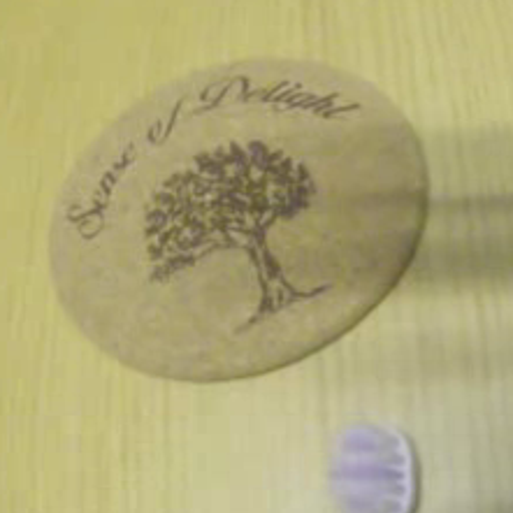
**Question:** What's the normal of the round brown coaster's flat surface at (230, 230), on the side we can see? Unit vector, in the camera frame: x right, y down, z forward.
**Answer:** [-0.26, -0.46, -0.85]

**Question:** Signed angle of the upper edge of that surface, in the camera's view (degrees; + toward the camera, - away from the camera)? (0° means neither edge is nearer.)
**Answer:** -31

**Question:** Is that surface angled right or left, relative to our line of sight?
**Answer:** left

